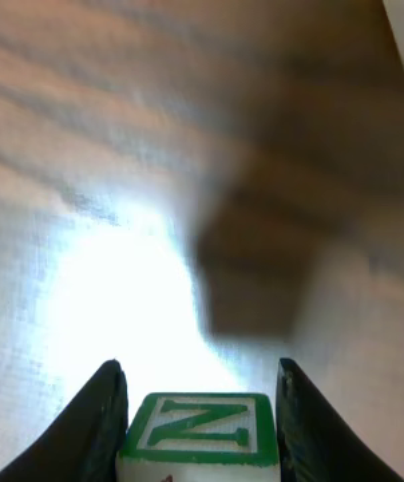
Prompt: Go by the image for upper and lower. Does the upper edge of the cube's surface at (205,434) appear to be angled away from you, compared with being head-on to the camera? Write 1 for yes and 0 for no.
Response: 1

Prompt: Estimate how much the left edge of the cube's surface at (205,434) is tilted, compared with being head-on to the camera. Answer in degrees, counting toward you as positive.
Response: -2

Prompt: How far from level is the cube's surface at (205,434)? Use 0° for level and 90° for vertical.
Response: 83°

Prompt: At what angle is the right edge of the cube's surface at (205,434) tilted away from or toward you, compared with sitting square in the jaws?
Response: 2° toward me

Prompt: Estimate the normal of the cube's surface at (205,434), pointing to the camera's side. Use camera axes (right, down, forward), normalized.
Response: (-0.02, -0.98, -0.18)

